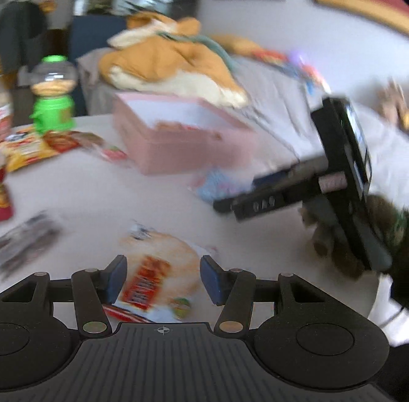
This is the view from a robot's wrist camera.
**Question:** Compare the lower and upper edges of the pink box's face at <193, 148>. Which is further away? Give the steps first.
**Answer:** Normal (right, down, forward): x=0.51, y=0.57, z=-0.64
Result: Lower

